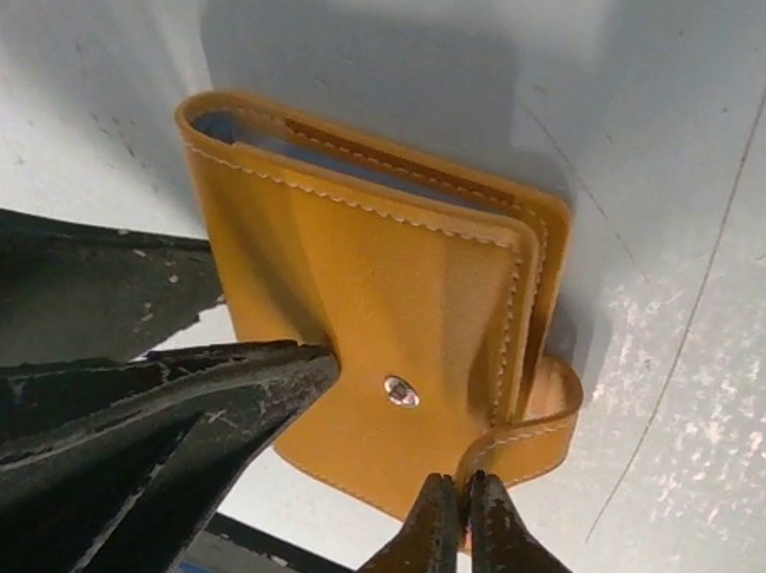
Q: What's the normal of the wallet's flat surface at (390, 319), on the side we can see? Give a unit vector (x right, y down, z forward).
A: [-0.49, 0.57, -0.66]
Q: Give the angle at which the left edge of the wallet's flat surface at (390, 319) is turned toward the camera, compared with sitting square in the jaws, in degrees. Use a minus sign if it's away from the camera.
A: -25
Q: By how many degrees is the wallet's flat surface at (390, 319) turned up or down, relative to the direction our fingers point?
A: 3° up
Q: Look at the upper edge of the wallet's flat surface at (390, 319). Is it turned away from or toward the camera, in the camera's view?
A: Toward
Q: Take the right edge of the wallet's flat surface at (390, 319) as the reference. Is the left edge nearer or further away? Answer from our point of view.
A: Further away
